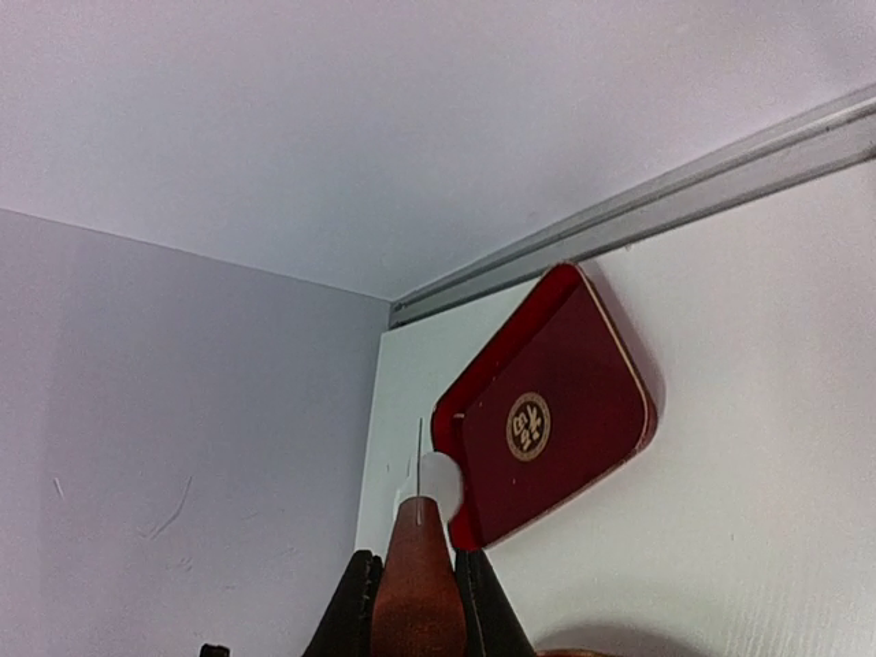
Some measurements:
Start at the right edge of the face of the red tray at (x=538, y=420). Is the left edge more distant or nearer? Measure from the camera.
more distant
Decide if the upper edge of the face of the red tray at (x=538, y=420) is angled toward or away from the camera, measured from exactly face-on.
away
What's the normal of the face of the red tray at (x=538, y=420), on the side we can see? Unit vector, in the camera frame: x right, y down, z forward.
(-0.88, -0.21, -0.43)
